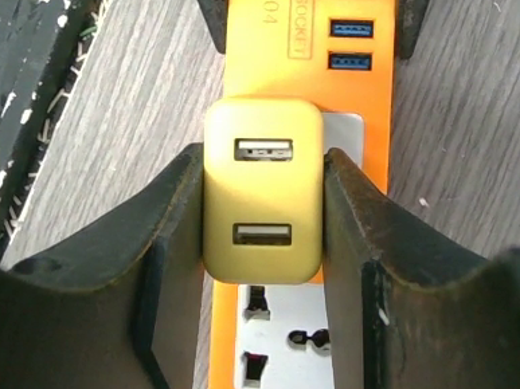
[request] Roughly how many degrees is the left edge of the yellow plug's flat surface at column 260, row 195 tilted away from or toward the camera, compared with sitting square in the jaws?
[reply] 0°
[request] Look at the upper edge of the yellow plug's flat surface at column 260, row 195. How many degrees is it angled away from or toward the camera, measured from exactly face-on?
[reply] 6° toward
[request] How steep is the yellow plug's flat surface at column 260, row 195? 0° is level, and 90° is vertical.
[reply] 7°
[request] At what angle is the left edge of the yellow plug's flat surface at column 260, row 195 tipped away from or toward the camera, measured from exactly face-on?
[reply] 1° away
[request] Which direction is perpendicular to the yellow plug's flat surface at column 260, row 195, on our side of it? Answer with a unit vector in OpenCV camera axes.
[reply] x=-0.02, y=0.10, z=-0.99
